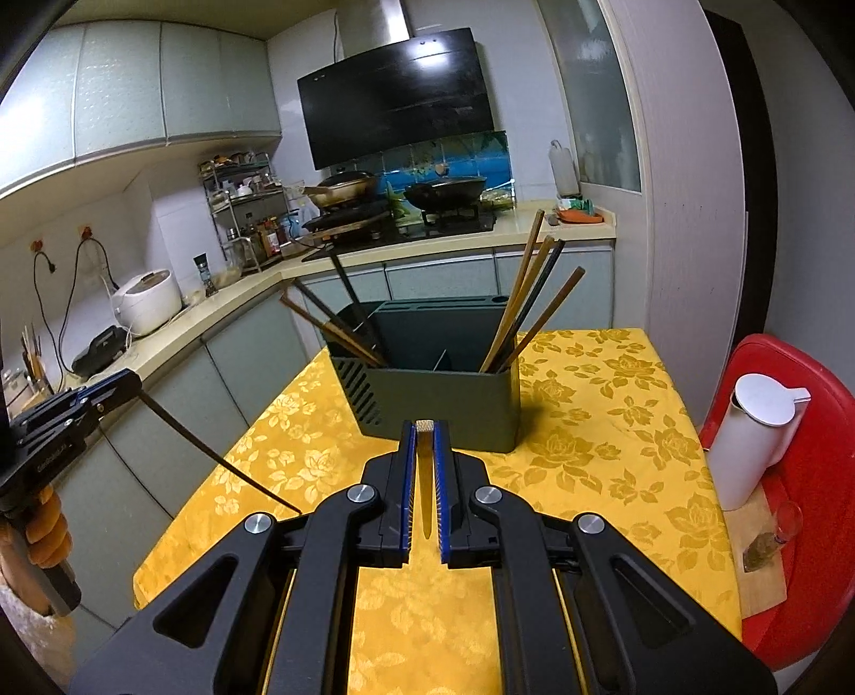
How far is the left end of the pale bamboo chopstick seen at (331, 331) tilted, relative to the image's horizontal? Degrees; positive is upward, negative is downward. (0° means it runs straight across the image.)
34
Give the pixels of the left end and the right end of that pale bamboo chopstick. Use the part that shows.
(280, 297) and (383, 365)
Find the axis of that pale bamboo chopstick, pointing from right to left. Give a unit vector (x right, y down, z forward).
[-0.76, -0.53, -0.38]
